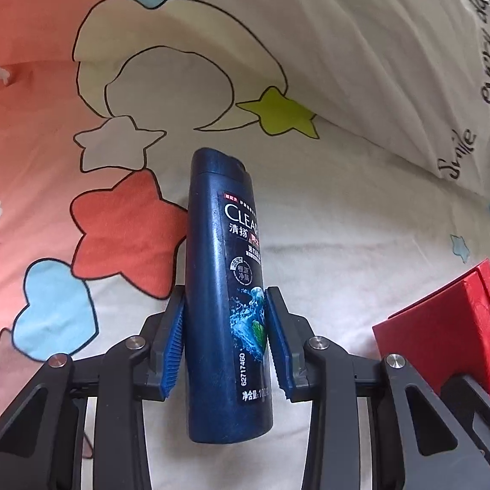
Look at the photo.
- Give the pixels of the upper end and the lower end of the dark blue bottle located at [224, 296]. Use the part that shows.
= [219, 147] and [230, 443]
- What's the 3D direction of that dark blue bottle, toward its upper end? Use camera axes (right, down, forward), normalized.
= x=-0.07, y=-0.92, z=0.38
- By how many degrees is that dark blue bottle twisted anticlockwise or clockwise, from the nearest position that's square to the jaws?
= 3 degrees anticlockwise
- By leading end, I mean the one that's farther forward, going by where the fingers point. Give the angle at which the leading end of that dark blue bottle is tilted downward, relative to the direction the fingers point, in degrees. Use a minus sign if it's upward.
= -48
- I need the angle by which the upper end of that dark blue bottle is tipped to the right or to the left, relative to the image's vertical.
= 2 degrees left
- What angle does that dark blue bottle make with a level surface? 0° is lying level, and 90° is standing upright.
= 4 degrees
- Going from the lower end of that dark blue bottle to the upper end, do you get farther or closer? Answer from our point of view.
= farther
